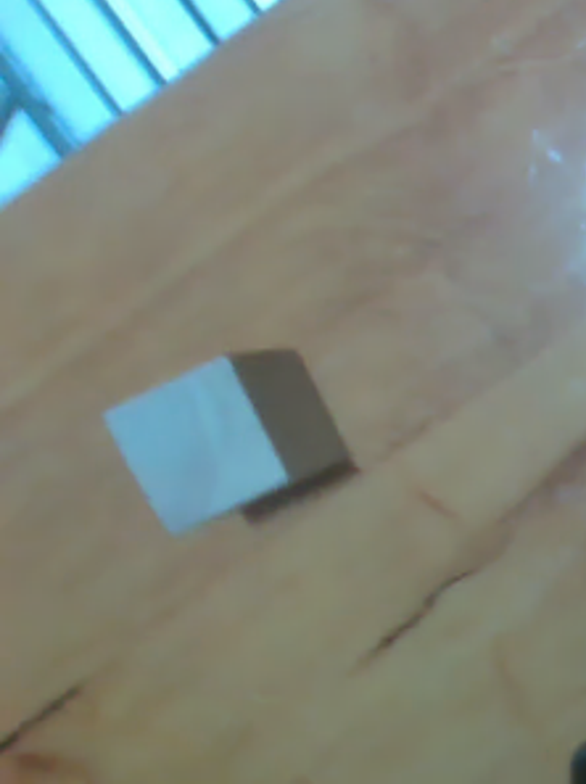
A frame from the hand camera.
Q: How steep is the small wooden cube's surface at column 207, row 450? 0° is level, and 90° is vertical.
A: 1°
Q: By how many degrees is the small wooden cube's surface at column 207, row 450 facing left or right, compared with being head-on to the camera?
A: 27° left
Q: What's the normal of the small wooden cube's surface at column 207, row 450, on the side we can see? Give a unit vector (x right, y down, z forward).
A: x=-0.41, y=0.09, z=-0.91
